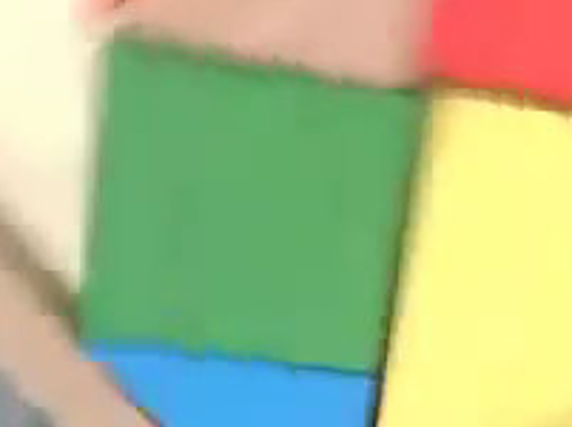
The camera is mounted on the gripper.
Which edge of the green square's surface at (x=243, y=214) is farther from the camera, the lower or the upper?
lower

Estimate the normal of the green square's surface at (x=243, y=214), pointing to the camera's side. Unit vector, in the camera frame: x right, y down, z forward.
(-0.08, 0.39, -0.92)

